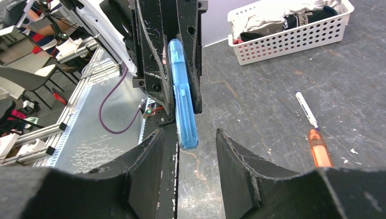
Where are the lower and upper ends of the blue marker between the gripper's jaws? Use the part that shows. column 190, row 149 and column 174, row 39
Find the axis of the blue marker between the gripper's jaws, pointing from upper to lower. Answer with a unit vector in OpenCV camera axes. [0.15, 0.96, -0.24]
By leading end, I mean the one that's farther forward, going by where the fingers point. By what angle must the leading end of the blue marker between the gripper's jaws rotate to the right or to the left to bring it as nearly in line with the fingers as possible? Turn it right by 9°.
